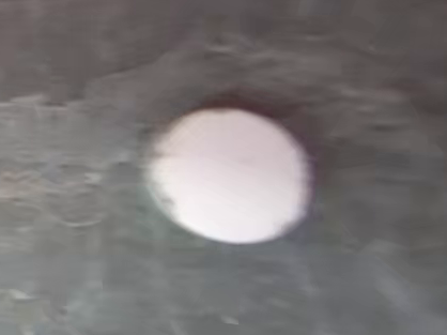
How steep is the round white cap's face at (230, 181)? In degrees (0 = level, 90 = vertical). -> 1°
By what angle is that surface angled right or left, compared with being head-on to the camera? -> right by 10°
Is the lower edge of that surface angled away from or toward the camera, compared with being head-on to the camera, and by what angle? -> 0°
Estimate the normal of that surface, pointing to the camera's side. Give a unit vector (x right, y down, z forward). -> x=0.16, y=-0.01, z=-0.99
